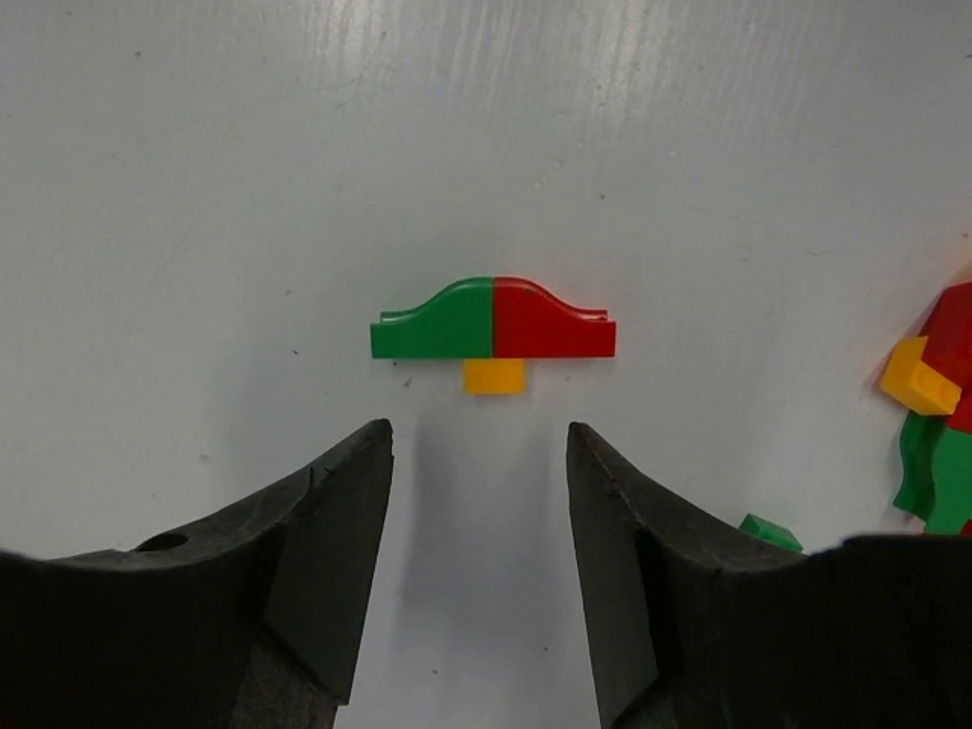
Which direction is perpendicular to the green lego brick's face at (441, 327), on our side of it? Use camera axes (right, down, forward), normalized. [-0.08, 0.21, -0.97]
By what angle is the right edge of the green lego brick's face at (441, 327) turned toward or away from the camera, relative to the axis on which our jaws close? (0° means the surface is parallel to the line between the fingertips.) 3 degrees toward the camera.
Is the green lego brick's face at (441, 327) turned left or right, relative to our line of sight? Left.
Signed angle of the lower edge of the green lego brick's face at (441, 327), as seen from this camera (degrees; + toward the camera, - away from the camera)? -9
